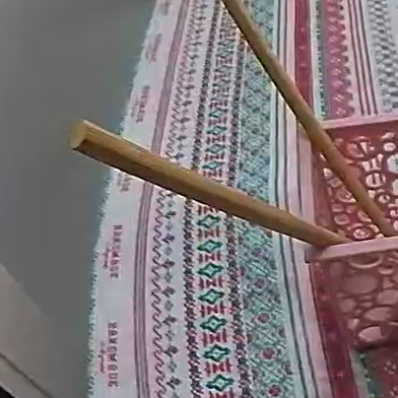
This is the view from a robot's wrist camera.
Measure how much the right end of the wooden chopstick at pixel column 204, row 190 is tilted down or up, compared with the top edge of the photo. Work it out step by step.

Ends: right column 342, row 243; left column 70, row 132
Result: Down by 22°.

